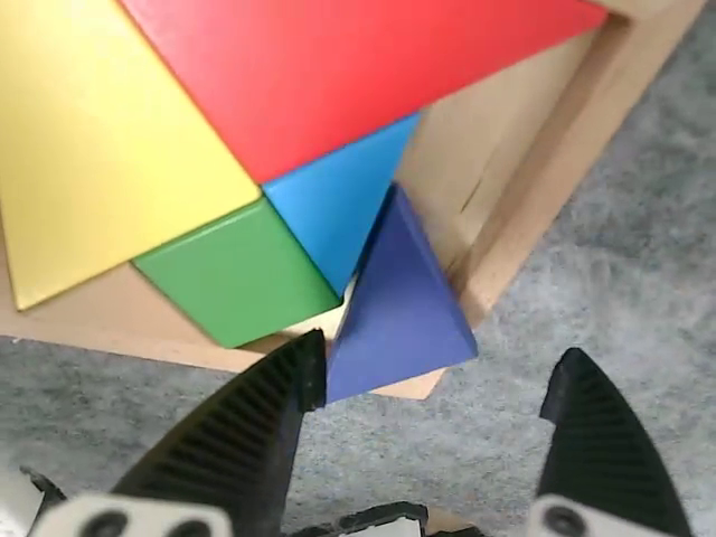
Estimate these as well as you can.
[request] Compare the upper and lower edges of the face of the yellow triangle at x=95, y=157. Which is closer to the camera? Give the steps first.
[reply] Normal (right, down, forward): x=0.02, y=0.64, z=-0.77
Result: The upper edge
